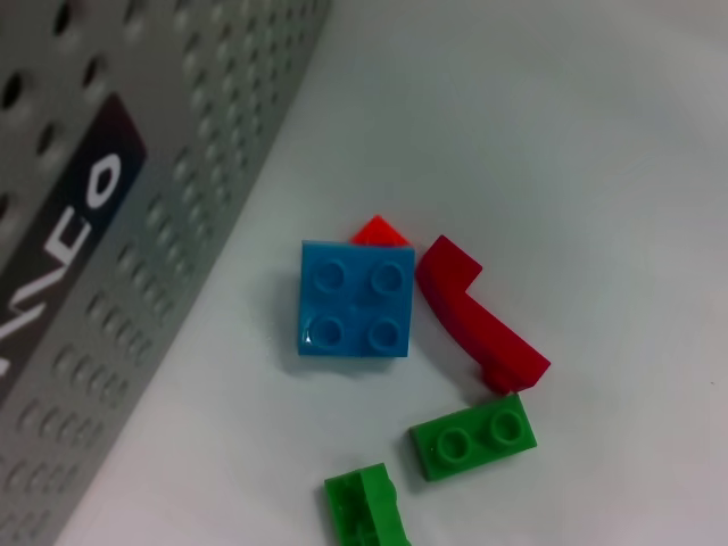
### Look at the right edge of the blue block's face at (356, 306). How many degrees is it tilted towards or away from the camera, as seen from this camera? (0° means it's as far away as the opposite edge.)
6 degrees away from the camera

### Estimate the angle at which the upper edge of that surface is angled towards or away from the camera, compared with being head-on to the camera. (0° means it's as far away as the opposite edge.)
6 degrees towards the camera

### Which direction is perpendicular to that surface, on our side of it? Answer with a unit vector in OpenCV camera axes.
[0.12, 0.06, -0.99]

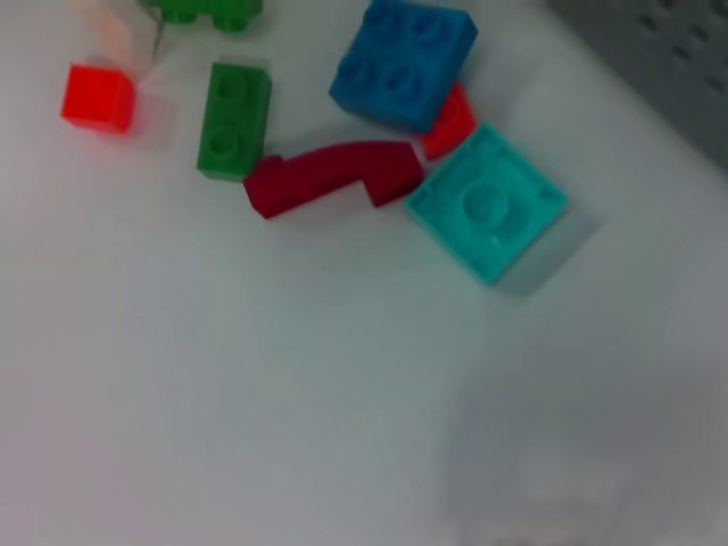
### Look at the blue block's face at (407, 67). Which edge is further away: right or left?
the left edge

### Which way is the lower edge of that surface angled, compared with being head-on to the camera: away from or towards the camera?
towards the camera

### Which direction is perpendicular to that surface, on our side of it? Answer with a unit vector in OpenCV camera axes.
[-0.23, -0.18, -0.96]

